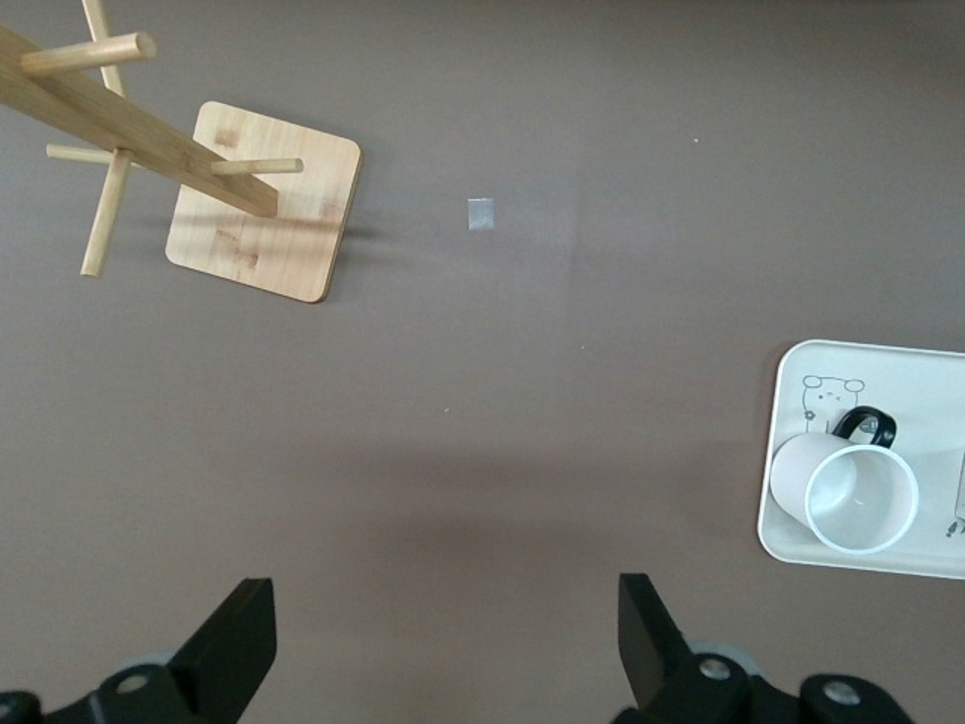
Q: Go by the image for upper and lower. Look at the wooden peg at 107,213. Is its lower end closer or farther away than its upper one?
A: Closer
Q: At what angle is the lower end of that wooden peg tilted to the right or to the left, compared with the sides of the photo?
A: Left by 15°
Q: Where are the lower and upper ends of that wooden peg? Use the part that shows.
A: 90,277 and 123,148
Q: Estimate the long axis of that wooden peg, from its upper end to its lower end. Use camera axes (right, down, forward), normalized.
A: x=-0.07, y=0.96, z=-0.27
